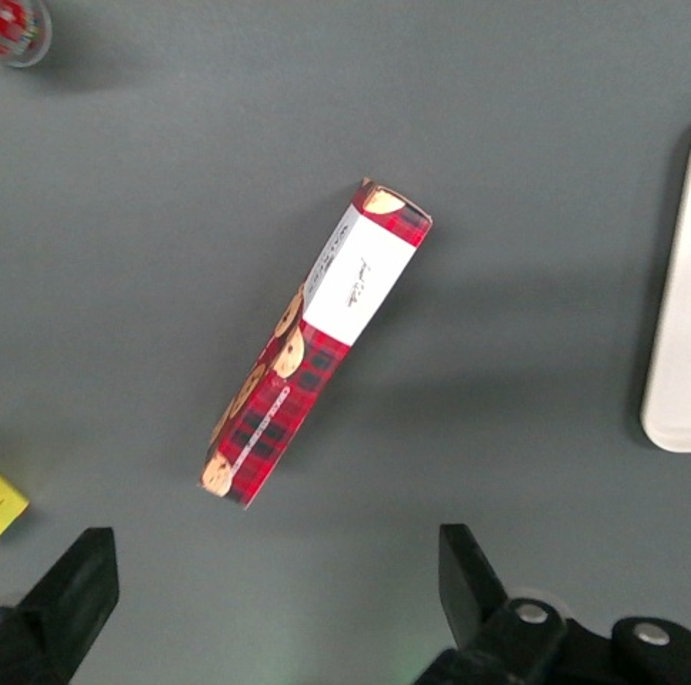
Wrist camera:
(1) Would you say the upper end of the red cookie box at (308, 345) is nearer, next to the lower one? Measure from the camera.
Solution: Yes
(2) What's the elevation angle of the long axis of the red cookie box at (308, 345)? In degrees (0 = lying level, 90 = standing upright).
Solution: 1 degree
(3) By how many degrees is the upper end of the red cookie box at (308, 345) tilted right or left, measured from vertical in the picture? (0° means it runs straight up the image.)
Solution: 32 degrees right
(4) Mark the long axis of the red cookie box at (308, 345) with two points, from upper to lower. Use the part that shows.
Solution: (402, 197) and (214, 493)
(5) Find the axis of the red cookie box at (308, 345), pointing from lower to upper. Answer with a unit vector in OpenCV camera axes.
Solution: x=0.54, y=-0.82, z=-0.19
